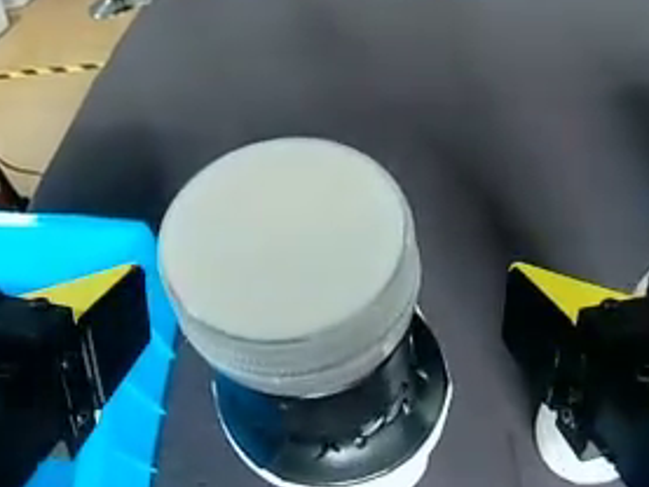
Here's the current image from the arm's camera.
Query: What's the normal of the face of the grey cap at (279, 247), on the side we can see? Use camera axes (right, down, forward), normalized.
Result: (-0.08, -0.46, -0.88)
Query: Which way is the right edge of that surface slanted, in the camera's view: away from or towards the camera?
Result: Towards
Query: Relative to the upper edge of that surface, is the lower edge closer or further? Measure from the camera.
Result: Closer
